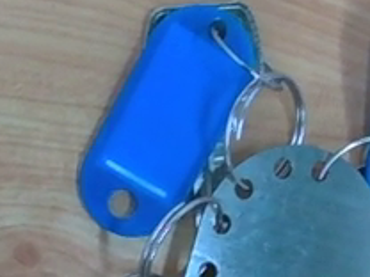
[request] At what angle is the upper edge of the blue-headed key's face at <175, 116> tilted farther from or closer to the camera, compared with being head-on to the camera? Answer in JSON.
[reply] {"direction": "farther", "degrees": 5}
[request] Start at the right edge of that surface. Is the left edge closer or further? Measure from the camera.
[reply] closer
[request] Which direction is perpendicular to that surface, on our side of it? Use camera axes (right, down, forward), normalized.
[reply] [0.29, -0.06, -0.95]
